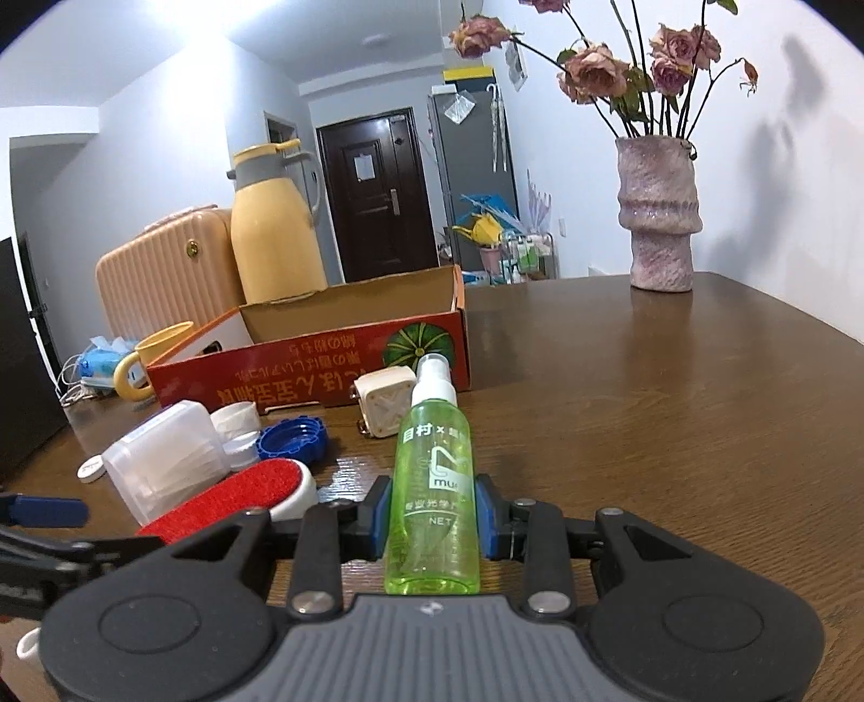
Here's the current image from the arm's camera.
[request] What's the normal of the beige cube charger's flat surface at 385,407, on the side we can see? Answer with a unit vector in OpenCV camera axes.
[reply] [0.33, 0.25, -0.91]
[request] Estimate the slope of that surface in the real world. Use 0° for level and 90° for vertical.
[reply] 88 deg
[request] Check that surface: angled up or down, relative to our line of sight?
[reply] Down
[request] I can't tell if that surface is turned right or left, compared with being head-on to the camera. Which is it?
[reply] Right
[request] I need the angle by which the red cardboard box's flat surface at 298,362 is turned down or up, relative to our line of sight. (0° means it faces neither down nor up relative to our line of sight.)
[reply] 27 deg down
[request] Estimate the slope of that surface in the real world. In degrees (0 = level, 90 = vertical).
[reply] 87 deg
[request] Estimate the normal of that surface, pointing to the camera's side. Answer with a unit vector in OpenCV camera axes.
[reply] [-0.03, 0.41, -0.91]
